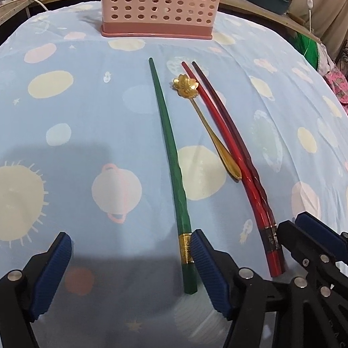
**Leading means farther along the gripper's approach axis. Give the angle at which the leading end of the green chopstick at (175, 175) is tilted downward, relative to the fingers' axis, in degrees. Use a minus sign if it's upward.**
-48

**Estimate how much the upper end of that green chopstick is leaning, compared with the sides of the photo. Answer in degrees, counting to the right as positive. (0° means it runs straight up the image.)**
-10

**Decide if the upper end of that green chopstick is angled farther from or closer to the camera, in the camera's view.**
farther

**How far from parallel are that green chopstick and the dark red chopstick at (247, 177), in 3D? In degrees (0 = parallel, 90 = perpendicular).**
8°

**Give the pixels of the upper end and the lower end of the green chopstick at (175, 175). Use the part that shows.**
(150, 58) and (190, 294)

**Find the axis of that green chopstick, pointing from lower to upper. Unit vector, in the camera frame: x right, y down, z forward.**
x=-0.15, y=-0.88, z=0.45

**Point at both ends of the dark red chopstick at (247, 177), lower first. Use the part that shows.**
(278, 275) and (197, 85)

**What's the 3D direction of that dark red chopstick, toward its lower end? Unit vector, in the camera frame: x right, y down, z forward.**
x=0.28, y=0.86, z=-0.42

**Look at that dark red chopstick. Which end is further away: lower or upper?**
upper

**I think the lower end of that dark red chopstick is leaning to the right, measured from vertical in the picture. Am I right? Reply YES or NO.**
YES

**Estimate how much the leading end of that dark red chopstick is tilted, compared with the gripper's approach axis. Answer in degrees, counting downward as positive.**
-47

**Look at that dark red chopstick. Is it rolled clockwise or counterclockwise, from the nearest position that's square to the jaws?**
CCW

